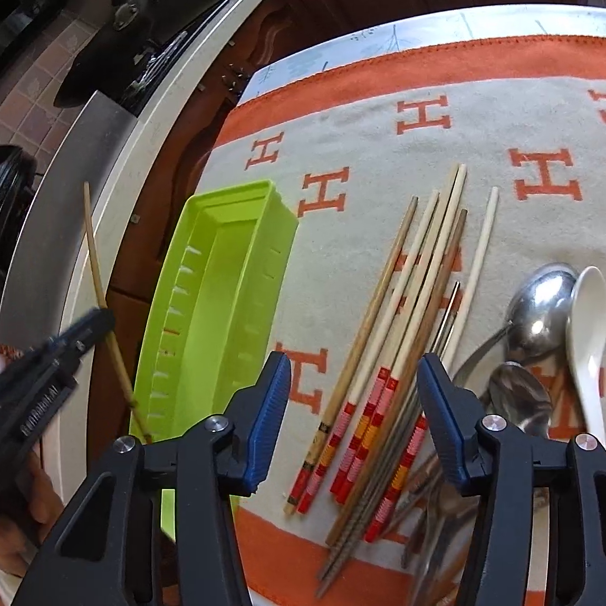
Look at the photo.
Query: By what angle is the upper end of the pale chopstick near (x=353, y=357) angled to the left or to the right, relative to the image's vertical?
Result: 22 degrees right
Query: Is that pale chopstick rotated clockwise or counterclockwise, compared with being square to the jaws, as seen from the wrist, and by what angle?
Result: 23 degrees CW
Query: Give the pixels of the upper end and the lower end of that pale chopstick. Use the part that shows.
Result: (x=415, y=196) and (x=286, y=514)
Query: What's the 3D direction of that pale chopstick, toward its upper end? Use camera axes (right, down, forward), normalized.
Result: (0.38, -0.92, 0.04)
